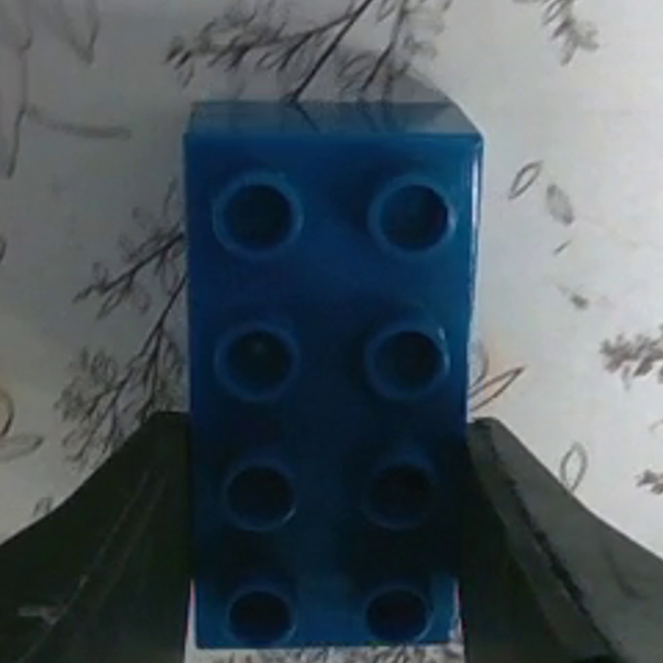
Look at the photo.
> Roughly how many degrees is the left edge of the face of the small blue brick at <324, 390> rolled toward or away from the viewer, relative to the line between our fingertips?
3 degrees toward the viewer.
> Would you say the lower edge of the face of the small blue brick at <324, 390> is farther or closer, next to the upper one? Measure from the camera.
Farther.
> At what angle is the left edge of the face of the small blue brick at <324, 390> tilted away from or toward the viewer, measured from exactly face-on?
2 degrees toward the viewer.
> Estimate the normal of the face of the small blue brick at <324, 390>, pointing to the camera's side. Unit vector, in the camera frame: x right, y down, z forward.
x=0.04, y=0.34, z=-0.94
